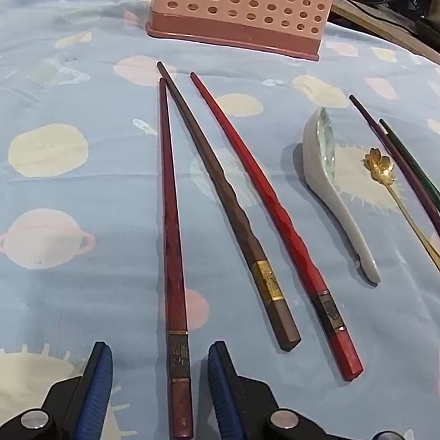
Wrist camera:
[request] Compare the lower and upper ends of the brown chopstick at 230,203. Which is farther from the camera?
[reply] The upper end
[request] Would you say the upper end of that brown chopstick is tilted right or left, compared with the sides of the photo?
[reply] Left
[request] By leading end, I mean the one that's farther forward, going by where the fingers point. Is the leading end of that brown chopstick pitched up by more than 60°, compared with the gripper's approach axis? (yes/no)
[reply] No
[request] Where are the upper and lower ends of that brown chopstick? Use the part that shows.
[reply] 157,62 and 293,348
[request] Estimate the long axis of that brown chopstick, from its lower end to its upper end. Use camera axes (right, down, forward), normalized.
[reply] [-0.32, -0.75, 0.59]
